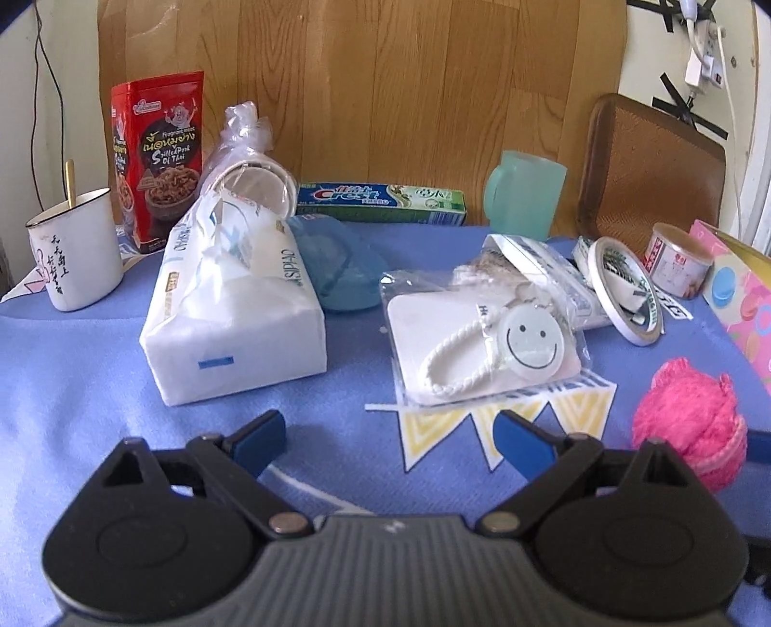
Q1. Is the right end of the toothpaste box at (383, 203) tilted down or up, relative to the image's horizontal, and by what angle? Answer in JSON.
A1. {"direction": "down", "degrees": 4}

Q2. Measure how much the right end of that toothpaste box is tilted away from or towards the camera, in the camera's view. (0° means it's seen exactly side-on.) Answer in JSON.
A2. {"direction": "away", "degrees": 3}

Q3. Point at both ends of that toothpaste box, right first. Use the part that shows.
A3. (467, 212) and (298, 199)

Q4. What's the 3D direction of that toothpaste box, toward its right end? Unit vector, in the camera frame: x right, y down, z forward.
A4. (1.00, 0.06, 0.07)

